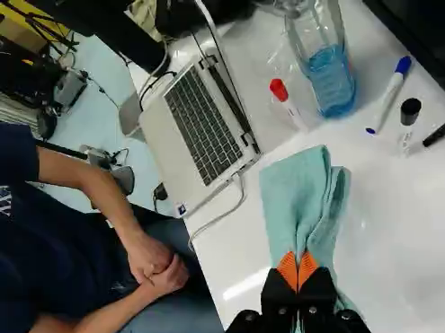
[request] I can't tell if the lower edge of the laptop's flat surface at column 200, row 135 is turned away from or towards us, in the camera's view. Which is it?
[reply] towards
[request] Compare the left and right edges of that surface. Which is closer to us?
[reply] right
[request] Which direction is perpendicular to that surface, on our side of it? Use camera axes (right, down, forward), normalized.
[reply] (-0.62, -0.32, -0.72)
